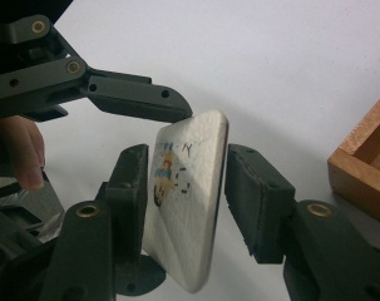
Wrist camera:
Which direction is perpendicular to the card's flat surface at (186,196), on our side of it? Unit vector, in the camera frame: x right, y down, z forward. x=-0.86, y=-0.20, z=-0.47
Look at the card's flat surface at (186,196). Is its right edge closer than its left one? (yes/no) yes
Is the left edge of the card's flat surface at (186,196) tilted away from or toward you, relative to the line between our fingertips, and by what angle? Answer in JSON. {"direction": "away", "degrees": 65}
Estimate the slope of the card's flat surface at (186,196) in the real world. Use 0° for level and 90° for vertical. 33°
